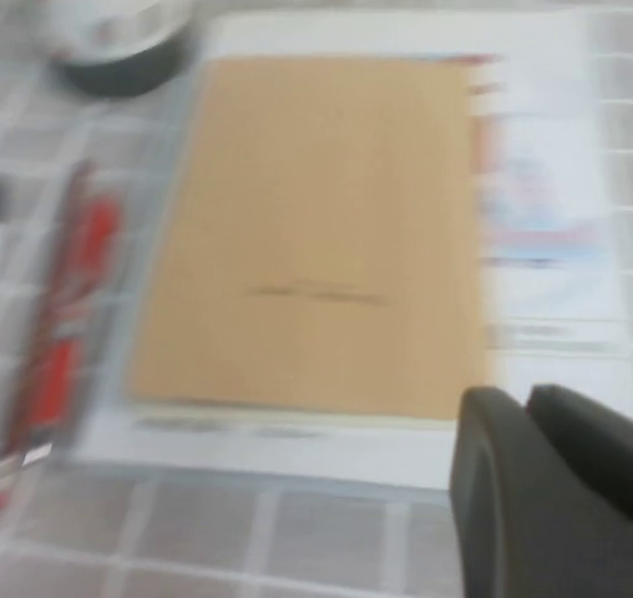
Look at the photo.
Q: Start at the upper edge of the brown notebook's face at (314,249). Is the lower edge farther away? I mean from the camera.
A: No
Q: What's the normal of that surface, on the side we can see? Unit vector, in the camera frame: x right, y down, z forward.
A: [0.12, -0.60, -0.79]
